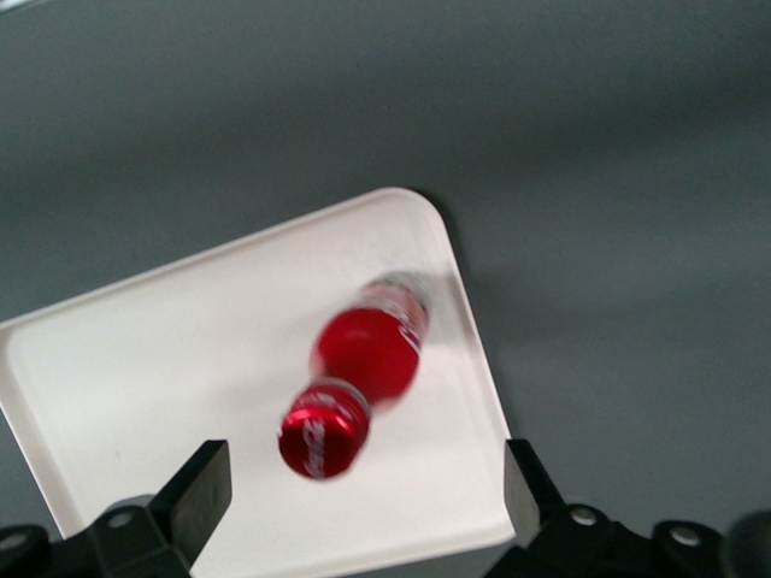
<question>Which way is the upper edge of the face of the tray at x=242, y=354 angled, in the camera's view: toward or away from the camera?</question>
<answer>Toward.</answer>
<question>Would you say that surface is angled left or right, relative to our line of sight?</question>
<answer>Left.</answer>
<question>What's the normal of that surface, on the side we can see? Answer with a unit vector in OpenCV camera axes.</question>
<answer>[-0.12, 0.18, -0.98]</answer>
